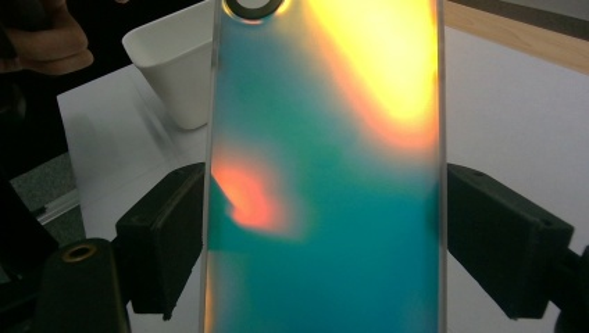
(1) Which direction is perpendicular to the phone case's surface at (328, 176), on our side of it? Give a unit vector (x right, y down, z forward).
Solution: x=-0.05, y=-0.08, z=-1.00
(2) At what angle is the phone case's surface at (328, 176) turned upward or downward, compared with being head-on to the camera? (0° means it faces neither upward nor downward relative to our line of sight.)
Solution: 3° upward
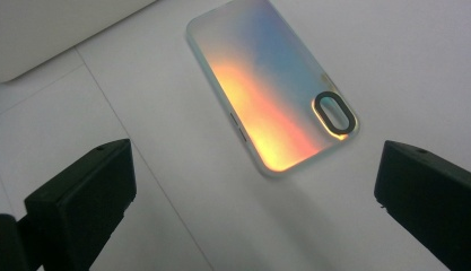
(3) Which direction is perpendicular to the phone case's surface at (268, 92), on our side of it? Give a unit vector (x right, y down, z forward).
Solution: x=-0.04, y=-0.35, z=-0.94
